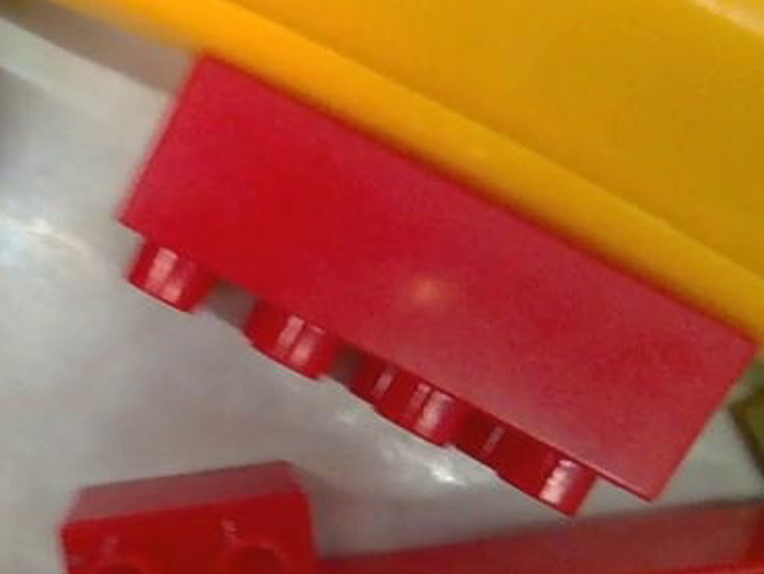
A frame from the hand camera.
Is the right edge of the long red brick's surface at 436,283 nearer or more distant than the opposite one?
More distant

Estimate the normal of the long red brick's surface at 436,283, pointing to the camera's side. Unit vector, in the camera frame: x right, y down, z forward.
[0.21, 0.03, -0.98]

